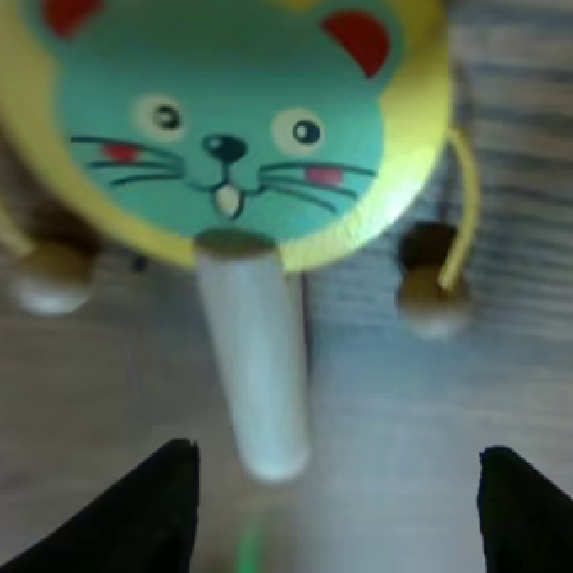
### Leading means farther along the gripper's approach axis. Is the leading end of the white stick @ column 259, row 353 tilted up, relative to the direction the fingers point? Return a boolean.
false

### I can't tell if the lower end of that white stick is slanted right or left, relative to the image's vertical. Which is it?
right

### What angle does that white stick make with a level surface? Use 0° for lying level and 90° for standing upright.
6°

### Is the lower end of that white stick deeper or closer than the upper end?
deeper

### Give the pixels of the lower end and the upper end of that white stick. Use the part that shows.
column 282, row 482 and column 238, row 229

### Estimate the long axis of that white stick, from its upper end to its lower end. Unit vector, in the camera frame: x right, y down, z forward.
(0.08, 0.73, 0.68)

